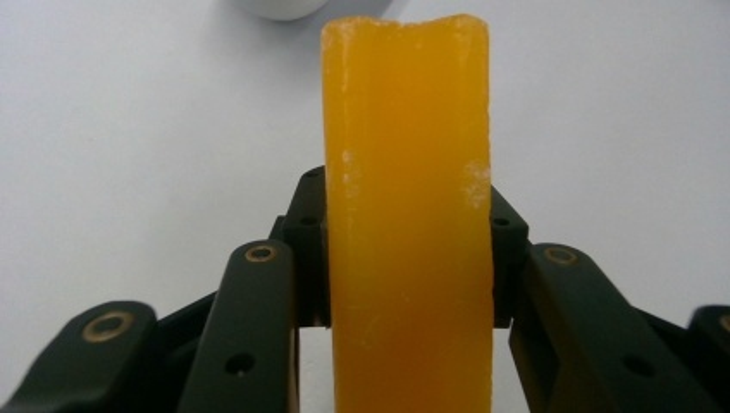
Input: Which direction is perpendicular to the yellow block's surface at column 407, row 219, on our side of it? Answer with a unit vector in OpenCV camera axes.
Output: (0.04, 0.06, -1.00)
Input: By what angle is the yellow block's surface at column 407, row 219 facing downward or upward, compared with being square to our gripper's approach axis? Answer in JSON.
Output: {"direction": "up", "degrees": 14}
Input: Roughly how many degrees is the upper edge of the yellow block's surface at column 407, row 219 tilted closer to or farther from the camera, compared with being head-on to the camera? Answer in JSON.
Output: {"direction": "closer", "degrees": 6}
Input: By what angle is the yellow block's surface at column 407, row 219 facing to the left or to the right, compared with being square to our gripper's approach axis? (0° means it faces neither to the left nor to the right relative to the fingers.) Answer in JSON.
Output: {"direction": "right", "degrees": 2}
